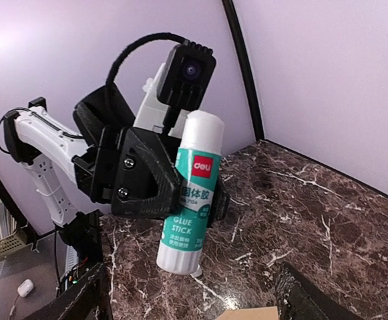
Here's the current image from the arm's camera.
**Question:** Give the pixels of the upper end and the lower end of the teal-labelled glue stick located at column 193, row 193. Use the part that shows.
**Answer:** column 209, row 112 and column 177, row 273

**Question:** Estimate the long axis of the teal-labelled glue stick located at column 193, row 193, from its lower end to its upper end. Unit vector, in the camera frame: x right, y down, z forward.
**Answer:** [0.19, -0.98, 0.06]

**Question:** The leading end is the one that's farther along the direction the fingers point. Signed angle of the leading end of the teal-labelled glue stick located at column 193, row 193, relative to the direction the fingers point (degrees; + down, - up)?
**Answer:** -61

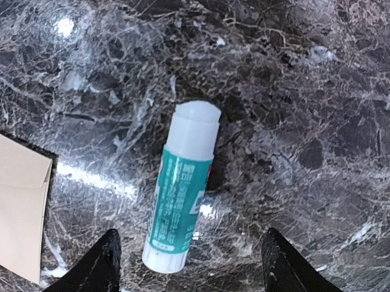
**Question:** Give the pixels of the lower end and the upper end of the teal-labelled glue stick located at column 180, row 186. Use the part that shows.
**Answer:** column 159, row 272 and column 200, row 100

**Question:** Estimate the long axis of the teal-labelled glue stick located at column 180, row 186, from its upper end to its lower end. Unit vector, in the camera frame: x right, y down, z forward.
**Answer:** [-0.22, 0.95, 0.22]

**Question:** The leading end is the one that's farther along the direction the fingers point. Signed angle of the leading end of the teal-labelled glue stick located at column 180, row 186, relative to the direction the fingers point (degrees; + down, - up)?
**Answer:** -70

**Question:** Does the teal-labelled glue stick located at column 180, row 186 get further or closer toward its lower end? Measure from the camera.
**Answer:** Further.

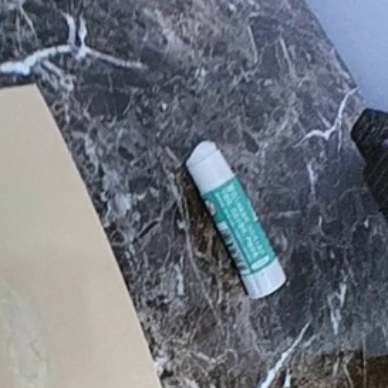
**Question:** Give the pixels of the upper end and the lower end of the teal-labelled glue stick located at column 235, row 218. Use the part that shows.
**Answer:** column 196, row 145 and column 269, row 294

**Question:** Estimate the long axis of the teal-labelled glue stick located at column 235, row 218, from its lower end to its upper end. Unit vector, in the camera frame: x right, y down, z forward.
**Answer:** [-0.49, -0.87, -0.04]

